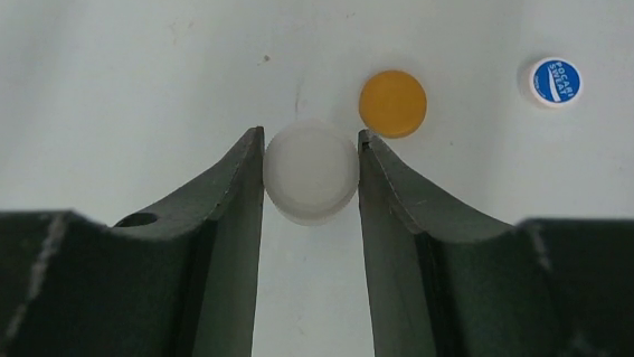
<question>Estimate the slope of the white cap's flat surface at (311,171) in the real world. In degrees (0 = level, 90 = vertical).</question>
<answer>17°</answer>
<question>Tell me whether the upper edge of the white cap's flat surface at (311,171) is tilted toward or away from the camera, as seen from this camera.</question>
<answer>away from the camera</answer>
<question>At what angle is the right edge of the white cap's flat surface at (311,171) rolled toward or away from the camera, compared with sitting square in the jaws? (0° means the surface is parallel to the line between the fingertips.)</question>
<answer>3° away from the camera</answer>
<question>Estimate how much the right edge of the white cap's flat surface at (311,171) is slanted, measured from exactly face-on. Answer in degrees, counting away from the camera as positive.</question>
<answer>2</answer>
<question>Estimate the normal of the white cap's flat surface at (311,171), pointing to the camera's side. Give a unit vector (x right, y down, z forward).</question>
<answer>[0.05, -0.23, -0.97]</answer>
